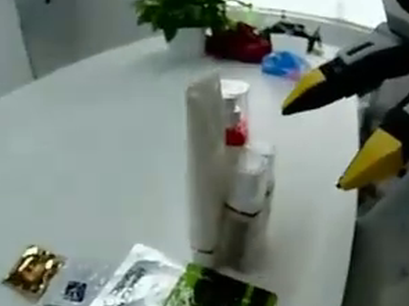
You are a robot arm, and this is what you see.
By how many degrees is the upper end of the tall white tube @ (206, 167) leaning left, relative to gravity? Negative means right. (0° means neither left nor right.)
-2
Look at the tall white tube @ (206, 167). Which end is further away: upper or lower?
the lower end
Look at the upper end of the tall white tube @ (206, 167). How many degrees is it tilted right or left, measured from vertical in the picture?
2 degrees right
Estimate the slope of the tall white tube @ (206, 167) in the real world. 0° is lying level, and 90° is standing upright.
87 degrees
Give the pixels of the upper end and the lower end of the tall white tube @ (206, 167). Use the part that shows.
(206, 72) and (201, 263)
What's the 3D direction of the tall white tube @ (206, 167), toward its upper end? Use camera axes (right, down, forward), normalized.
x=0.02, y=-0.88, z=-0.48
